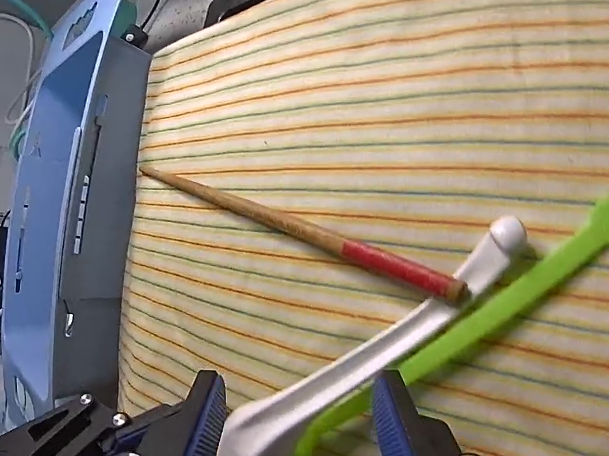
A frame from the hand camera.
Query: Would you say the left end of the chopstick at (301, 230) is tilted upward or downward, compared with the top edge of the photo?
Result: upward
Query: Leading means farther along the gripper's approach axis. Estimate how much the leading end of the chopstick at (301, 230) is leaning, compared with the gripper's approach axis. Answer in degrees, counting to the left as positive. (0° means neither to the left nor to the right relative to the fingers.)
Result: 45
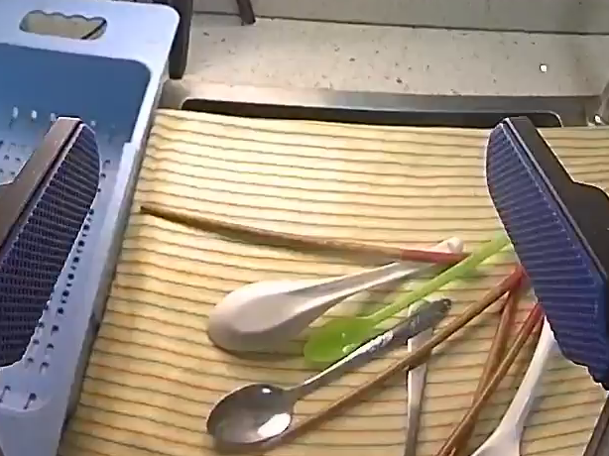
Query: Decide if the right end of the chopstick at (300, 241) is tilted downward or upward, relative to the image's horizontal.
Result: downward
